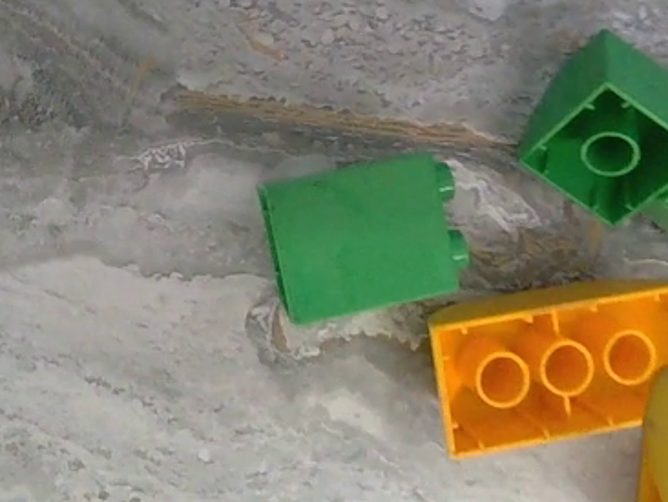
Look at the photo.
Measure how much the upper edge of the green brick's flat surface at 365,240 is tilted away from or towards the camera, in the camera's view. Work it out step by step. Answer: Normal (right, down, forward): (0.14, 0.13, -0.98)
Result: towards by 7 deg
